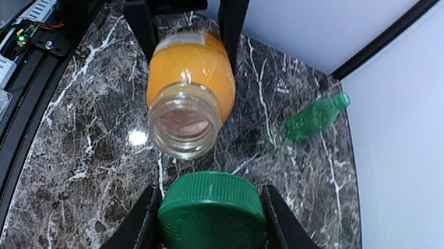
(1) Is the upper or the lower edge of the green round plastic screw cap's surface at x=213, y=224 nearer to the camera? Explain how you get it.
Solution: Normal (right, down, forward): x=0.02, y=0.45, z=-0.89
Result: the upper edge
